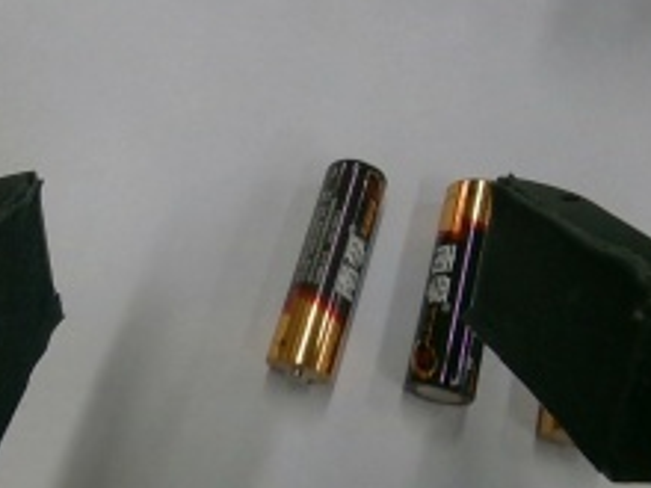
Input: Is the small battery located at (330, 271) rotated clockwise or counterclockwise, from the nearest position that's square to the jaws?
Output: clockwise
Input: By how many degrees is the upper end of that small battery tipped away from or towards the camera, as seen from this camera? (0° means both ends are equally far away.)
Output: away from the camera by 23 degrees
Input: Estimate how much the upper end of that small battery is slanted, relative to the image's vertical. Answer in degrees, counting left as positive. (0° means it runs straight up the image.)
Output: -15
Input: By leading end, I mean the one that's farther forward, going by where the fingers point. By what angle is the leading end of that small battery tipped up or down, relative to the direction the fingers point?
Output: up by 52 degrees
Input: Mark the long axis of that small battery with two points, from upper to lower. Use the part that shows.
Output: (361, 161) and (300, 380)
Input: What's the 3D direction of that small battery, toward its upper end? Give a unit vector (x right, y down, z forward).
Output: [0.24, -0.87, 0.42]
